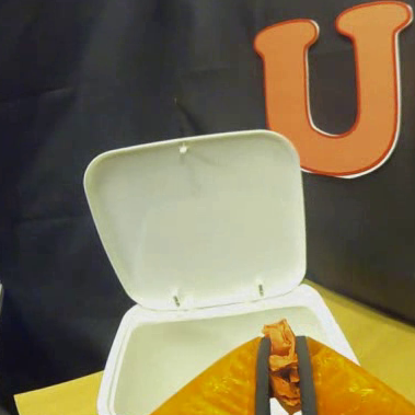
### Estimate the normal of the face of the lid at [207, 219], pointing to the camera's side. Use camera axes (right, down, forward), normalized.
(0.00, 0.42, -0.91)

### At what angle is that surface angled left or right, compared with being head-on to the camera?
0°

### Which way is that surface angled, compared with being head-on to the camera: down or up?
down

